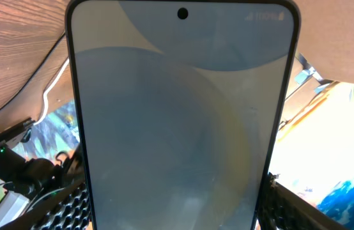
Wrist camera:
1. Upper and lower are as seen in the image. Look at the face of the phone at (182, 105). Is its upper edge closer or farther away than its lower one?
closer
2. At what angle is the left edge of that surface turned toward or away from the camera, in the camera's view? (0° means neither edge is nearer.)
toward the camera by 3°
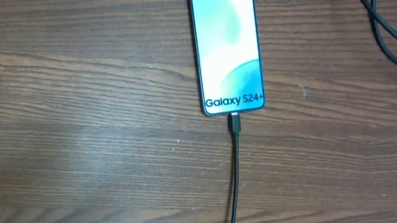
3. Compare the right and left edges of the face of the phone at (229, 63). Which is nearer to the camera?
the left edge
